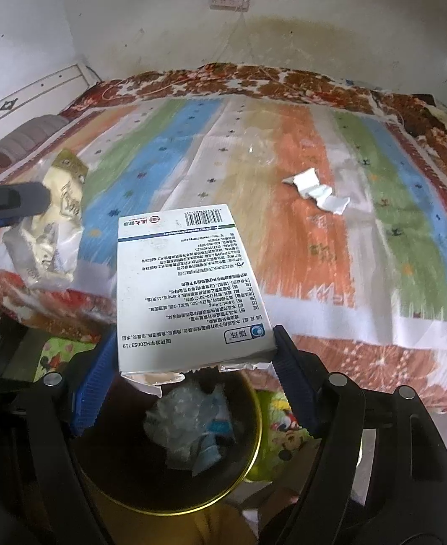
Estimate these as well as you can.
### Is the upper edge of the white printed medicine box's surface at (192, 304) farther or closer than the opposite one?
Farther

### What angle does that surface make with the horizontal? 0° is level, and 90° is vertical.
7 degrees

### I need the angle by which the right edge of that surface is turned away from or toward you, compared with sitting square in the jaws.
0 degrees

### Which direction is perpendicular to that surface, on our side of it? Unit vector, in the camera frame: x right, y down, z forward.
(0.10, -0.59, -0.80)

